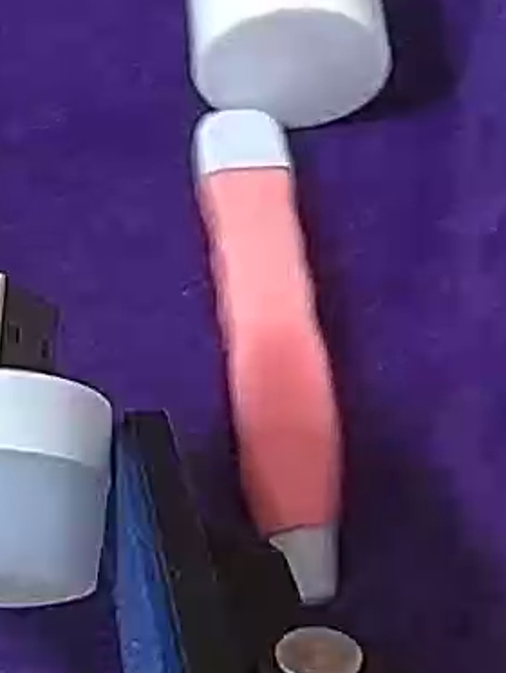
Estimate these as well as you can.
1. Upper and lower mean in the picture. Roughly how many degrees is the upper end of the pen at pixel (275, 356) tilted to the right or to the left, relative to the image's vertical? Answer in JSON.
{"direction": "left", "degrees": 9}
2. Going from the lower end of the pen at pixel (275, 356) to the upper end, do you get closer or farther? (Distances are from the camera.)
Farther.
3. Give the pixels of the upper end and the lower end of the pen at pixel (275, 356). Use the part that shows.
(231, 110) and (311, 603)
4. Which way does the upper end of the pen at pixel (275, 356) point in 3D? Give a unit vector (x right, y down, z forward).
x=-0.15, y=-0.91, z=0.40
